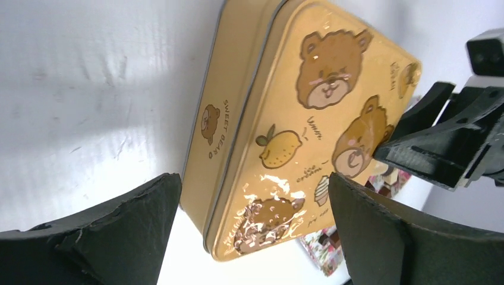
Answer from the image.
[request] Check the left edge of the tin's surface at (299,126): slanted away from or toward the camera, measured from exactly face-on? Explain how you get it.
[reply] Normal (right, down, forward): (0.55, 0.42, -0.72)
Result: Toward.
